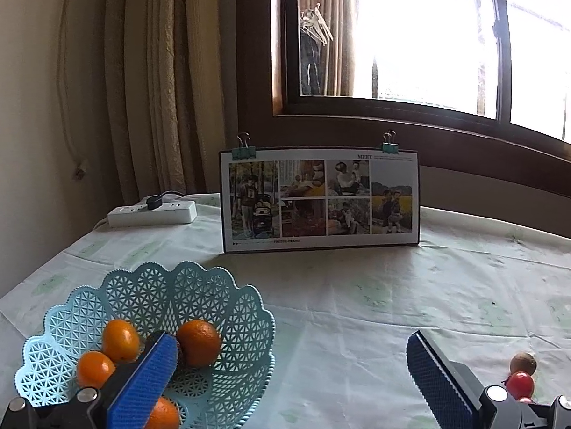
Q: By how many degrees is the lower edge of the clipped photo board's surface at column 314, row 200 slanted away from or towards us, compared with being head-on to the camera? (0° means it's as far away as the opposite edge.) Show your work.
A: Normal (right, down, forward): (0.05, 0.06, -1.00)
Result: Away by 1 degree
